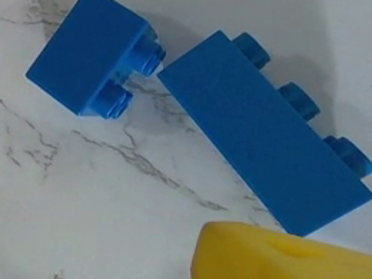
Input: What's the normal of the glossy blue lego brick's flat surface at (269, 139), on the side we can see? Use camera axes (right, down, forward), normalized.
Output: x=-0.04, y=0.03, z=-1.00
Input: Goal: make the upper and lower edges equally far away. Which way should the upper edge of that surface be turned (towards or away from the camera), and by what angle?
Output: Turn it away from the camera by 1°.
